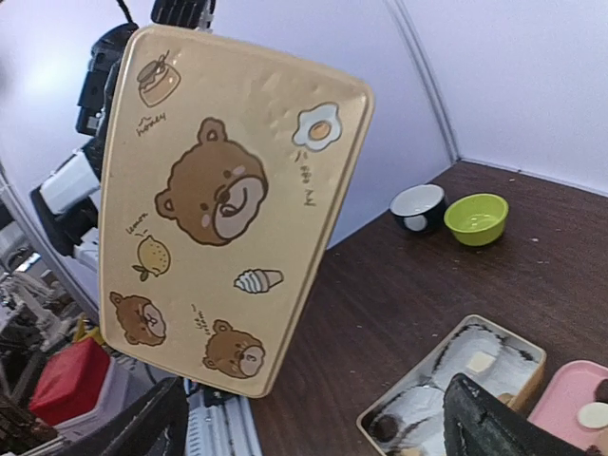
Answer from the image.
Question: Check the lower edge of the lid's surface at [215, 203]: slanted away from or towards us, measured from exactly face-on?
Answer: away

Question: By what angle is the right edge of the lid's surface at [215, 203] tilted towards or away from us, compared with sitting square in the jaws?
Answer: away by 7°

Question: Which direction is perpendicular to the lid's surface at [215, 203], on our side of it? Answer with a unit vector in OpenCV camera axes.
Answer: x=0.11, y=0.37, z=-0.92

